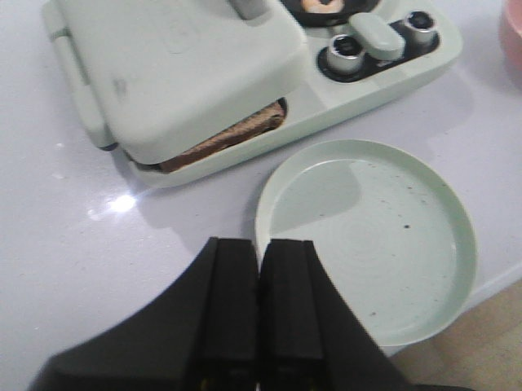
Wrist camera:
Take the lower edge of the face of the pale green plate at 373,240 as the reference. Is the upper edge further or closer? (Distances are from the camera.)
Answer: Further
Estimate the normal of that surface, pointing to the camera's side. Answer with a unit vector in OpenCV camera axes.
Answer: (0.01, -0.45, -0.89)
